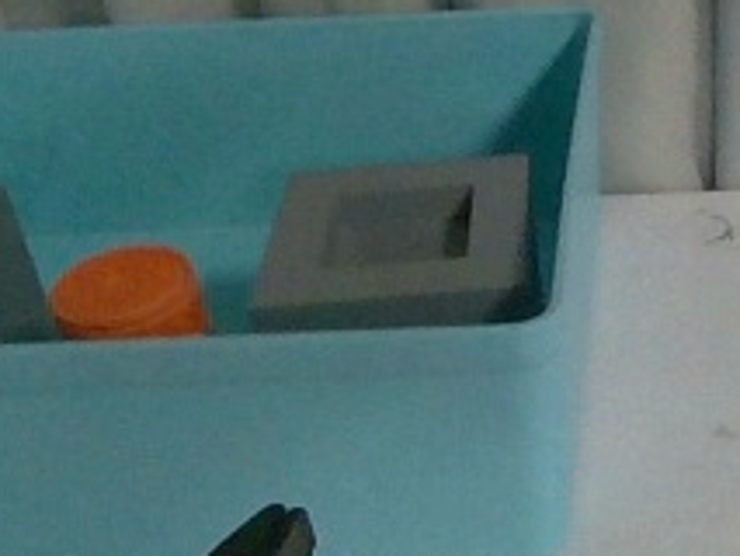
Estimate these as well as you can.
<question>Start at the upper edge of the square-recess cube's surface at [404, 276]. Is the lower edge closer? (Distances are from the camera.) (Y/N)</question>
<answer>Y</answer>
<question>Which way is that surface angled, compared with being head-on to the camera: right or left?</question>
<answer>left</answer>
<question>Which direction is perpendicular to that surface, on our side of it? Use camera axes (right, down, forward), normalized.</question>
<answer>x=-0.14, y=-0.83, z=-0.54</answer>
